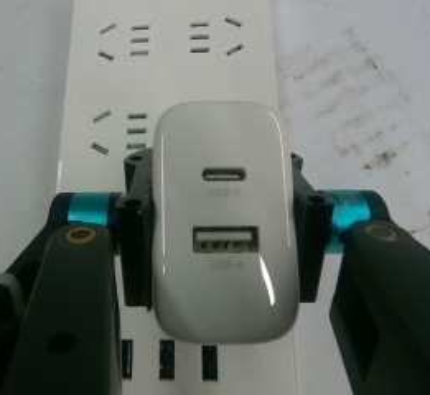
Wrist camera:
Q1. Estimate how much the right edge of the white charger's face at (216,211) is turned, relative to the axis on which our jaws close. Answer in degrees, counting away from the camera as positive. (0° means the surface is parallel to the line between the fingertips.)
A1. -2

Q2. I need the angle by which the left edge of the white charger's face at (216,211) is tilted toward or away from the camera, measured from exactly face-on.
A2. 4° toward

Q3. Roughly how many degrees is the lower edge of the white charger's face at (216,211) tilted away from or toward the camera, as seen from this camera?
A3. 12° toward

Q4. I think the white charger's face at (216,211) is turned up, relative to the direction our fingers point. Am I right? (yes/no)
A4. yes

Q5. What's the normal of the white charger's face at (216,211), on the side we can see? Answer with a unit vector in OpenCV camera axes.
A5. [0.06, -0.24, -0.97]

